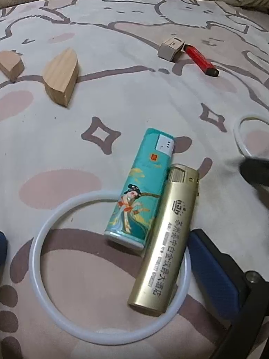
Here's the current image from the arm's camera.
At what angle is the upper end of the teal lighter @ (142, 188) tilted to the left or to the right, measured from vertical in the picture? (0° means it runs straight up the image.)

to the right by 19°

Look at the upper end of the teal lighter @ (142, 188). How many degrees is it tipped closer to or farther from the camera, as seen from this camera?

farther from the camera by 37°

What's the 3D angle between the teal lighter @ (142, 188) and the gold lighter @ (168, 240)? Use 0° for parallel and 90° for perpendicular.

5°

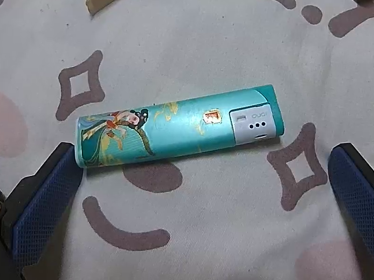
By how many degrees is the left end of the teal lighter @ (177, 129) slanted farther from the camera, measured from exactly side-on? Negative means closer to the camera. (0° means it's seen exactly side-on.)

3

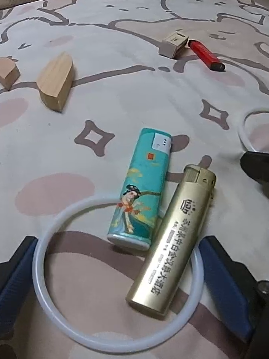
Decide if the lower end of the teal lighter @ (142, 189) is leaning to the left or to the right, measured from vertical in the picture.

to the left

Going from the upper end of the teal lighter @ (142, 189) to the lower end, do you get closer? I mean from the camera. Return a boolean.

true

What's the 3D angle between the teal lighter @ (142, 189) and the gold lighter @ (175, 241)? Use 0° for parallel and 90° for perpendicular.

12°

